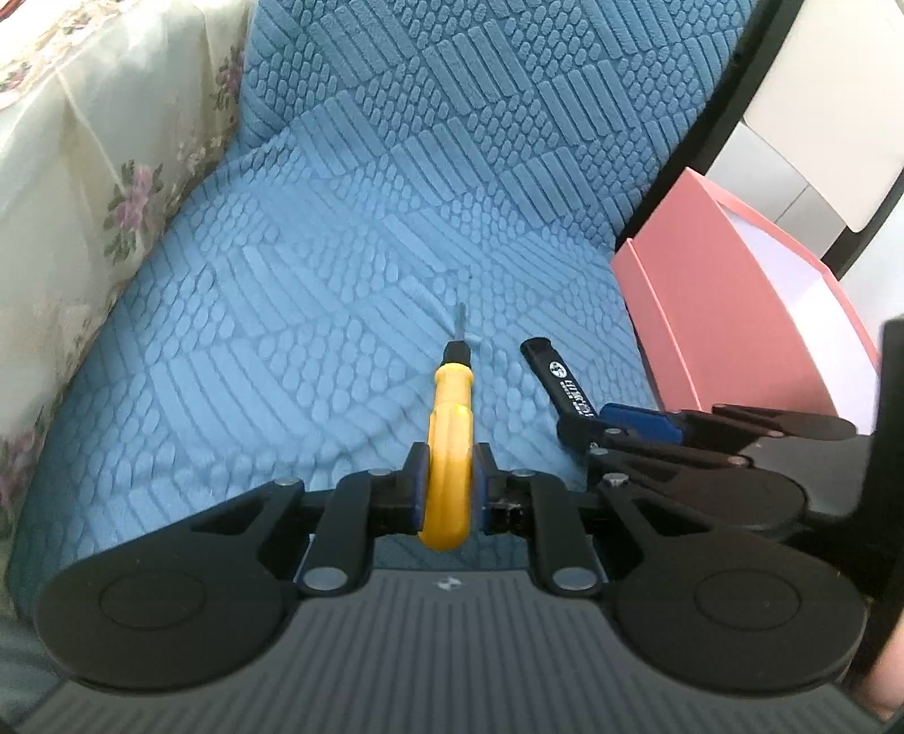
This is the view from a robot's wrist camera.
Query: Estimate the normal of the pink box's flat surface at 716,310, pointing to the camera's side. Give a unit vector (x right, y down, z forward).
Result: [-0.94, -0.13, -0.32]
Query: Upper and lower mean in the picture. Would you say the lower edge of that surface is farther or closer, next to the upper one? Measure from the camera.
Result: Closer
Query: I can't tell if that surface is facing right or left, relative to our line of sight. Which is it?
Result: Left
